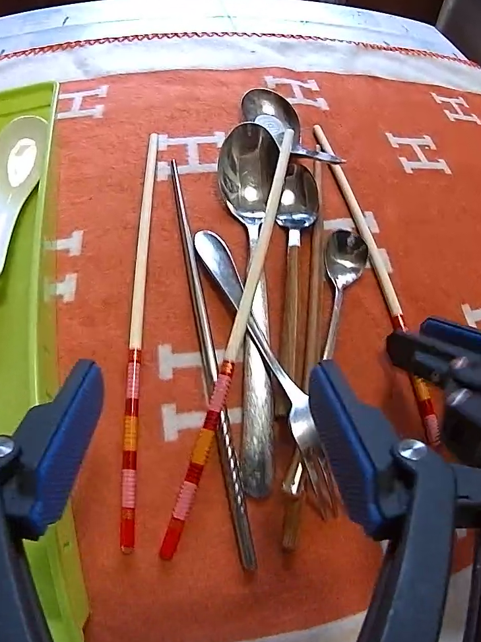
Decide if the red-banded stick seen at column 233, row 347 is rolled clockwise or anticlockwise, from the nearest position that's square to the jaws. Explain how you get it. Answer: Ends: upper column 291, row 131; lower column 164, row 559
Axis, lower to upper (right, down, forward): [0.26, -0.90, 0.36]
Fingers: [-0.11, -0.39, 0.91]
Result: Clockwise.
